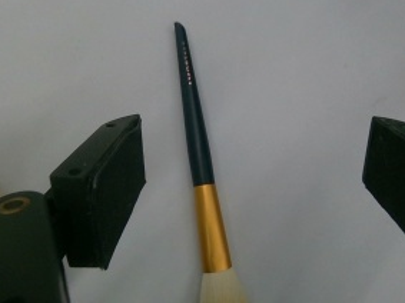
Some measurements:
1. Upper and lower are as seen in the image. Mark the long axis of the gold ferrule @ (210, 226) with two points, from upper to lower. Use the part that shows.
(204, 184) and (217, 271)
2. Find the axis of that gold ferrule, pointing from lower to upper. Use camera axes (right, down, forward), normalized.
(-0.14, -0.98, 0.16)
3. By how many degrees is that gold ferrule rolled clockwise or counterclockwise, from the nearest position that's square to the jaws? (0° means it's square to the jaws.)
10° CCW.
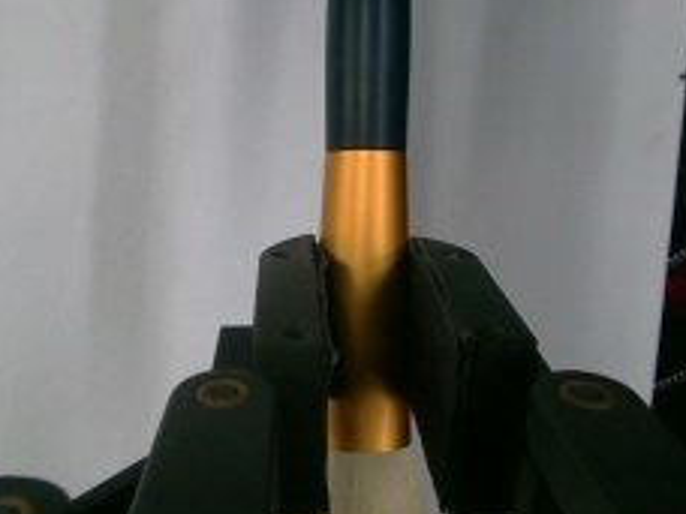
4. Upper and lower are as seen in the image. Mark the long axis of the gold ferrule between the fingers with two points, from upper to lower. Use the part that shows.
(362, 150) and (370, 452)
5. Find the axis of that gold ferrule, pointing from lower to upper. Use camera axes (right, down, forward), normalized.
(-0.03, -1.00, -0.05)
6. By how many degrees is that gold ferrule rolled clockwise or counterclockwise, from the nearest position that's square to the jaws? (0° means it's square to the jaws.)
2° CCW.
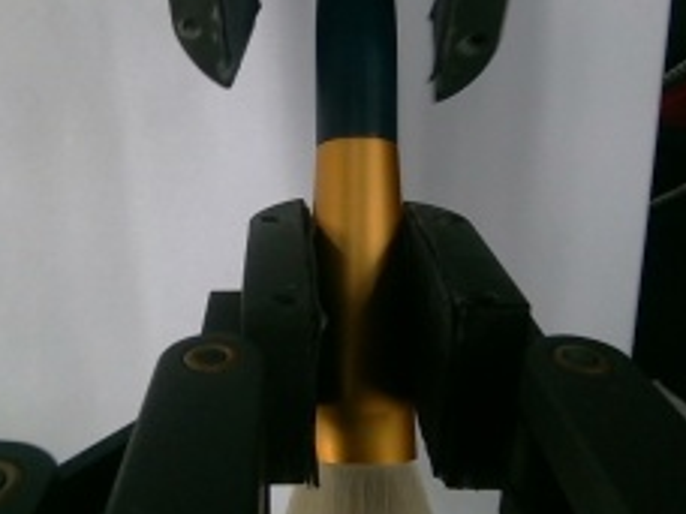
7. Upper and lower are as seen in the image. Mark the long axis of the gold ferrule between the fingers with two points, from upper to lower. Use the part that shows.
(354, 138) and (361, 461)
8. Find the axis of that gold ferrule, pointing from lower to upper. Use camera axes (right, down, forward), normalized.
(-0.02, -1.00, 0.08)
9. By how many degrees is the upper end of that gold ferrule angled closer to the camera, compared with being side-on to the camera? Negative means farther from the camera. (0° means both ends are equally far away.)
-1
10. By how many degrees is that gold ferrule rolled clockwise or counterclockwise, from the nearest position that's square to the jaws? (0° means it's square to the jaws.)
1° CCW.
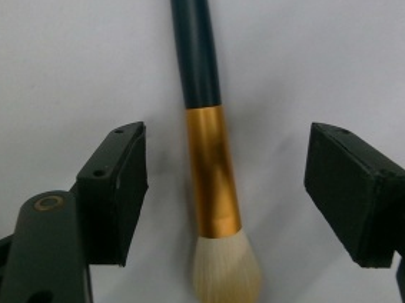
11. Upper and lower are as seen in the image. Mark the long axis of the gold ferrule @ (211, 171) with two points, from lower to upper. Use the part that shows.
(219, 236) and (203, 108)
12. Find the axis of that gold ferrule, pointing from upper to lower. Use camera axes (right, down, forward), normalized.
(0.12, 0.97, 0.23)
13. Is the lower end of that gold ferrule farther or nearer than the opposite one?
Farther.
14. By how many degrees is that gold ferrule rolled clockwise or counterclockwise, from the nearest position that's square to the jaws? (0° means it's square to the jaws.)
7° CCW.
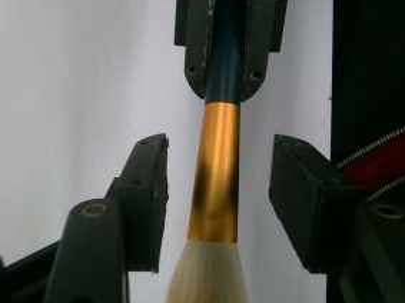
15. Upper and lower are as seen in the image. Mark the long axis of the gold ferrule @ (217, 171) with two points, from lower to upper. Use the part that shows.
(211, 241) and (223, 102)
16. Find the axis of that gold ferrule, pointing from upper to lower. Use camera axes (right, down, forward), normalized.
(-0.09, 0.98, -0.15)
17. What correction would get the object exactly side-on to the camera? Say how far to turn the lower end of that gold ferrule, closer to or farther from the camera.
Turn it 5° farther from the camera.
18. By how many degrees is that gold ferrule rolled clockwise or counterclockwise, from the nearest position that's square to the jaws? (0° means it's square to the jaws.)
6° CW.
